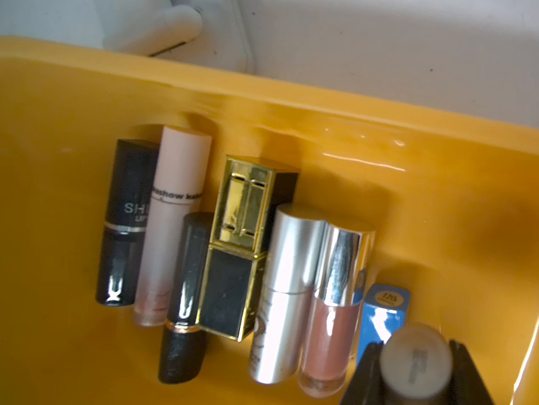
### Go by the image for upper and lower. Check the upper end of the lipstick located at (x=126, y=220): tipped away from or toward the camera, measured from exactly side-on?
toward

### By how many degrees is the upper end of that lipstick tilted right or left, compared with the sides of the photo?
8° right

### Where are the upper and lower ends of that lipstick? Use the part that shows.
(x=139, y=139) and (x=114, y=307)

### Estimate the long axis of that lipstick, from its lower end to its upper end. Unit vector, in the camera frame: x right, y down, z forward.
(0.19, -0.95, -0.25)

